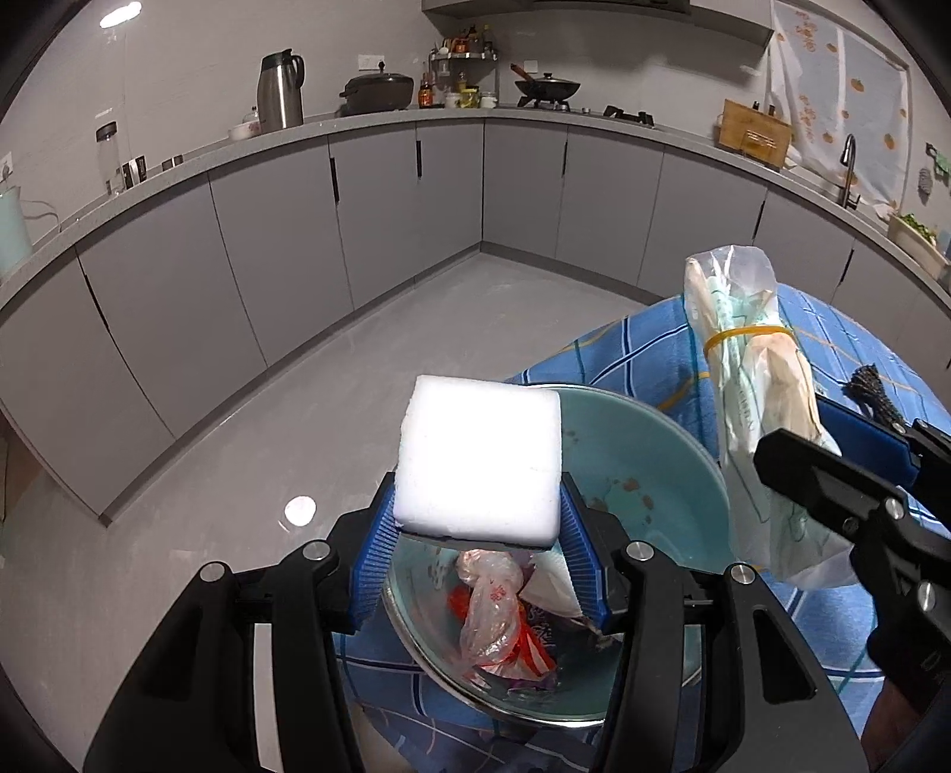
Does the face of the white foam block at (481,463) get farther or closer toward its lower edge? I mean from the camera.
closer
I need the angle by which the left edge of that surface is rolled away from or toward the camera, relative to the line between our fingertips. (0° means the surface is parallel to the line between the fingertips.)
1 deg away from the camera
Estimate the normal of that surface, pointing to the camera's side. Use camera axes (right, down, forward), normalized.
x=0.00, y=-0.57, z=-0.82
